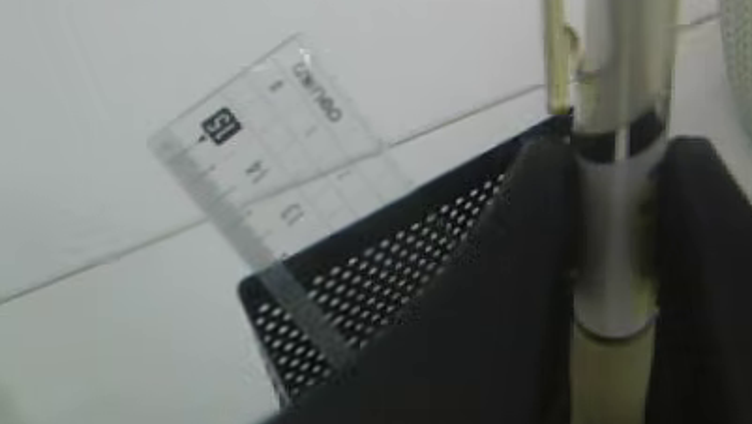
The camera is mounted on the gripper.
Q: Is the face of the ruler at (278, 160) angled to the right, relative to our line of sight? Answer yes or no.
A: yes
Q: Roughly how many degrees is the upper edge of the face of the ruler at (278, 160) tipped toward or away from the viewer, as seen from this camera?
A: toward by 10 deg
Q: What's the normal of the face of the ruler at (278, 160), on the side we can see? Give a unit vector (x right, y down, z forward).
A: [0.44, 0.21, -0.87]
